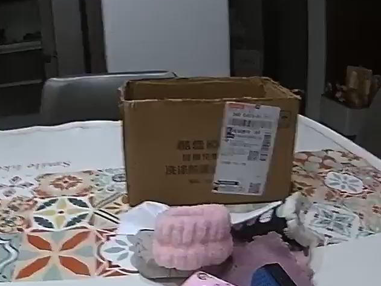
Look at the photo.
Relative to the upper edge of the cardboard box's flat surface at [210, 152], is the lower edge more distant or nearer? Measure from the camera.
more distant

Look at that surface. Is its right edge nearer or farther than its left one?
farther

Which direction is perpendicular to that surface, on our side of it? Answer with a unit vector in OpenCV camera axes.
x=0.12, y=0.35, z=-0.93

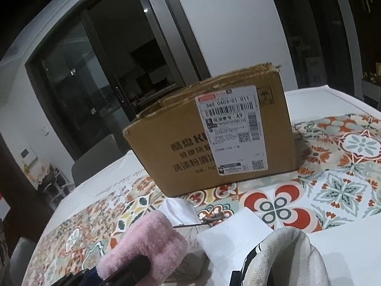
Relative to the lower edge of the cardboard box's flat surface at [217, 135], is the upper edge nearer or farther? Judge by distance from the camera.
nearer

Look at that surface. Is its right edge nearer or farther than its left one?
nearer

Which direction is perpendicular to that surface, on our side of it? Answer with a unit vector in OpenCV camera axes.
x=-0.24, y=0.48, z=-0.84

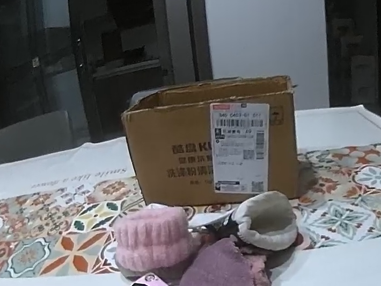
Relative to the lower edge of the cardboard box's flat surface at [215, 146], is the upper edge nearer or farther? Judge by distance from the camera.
nearer

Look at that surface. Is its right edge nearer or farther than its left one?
nearer

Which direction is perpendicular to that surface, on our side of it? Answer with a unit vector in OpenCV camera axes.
x=-0.25, y=0.36, z=-0.90

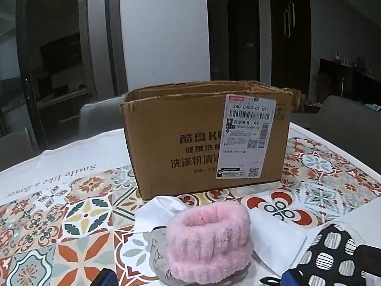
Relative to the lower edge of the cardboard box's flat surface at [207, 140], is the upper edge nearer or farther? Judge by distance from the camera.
nearer

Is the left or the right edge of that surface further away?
the right edge

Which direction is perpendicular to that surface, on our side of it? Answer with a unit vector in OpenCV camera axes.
x=0.16, y=0.37, z=-0.92

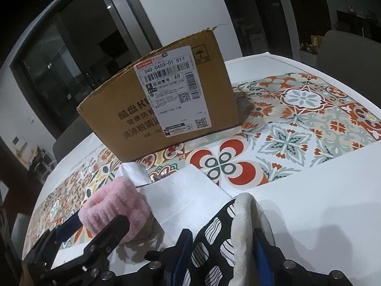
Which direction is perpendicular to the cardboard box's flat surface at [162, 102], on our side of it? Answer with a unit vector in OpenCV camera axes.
x=-0.04, y=0.64, z=-0.77

